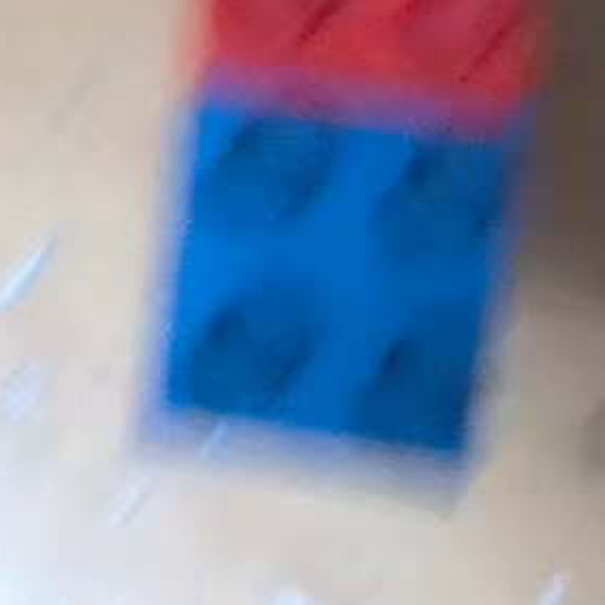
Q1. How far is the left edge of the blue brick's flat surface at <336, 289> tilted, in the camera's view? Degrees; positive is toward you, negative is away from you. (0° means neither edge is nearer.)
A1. -2

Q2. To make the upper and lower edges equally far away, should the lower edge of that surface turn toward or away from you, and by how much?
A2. Turn it toward me by 4°.

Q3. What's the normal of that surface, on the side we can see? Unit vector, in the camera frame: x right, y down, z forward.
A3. (-0.06, 0.08, -0.99)

